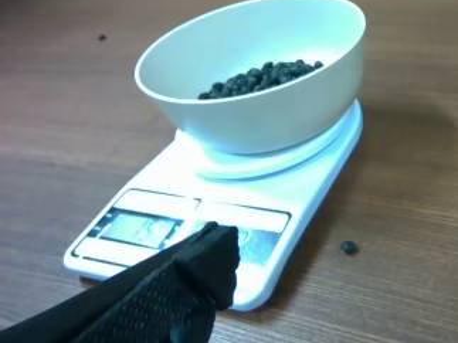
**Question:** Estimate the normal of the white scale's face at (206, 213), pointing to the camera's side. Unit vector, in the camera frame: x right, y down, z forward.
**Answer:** (-0.40, -0.65, -0.65)

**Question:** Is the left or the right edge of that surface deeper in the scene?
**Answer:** The left edge.

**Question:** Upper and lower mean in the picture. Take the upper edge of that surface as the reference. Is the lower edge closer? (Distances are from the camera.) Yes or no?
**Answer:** Yes.

